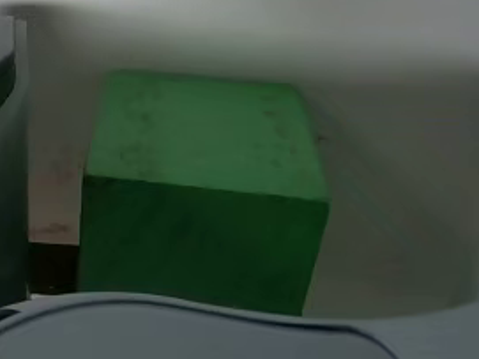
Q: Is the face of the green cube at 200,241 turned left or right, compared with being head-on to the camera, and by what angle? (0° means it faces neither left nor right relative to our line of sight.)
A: 5 deg right.
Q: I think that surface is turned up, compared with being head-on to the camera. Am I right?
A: No.
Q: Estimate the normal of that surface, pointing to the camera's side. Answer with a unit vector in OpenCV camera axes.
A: x=0.12, y=0.53, z=-0.84
